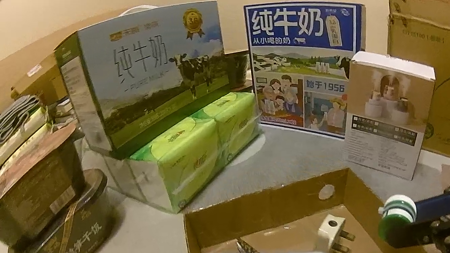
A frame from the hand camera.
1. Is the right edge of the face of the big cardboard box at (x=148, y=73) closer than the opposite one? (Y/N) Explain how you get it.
Normal (right, down, forward): [0.78, 0.12, -0.61]
Result: N
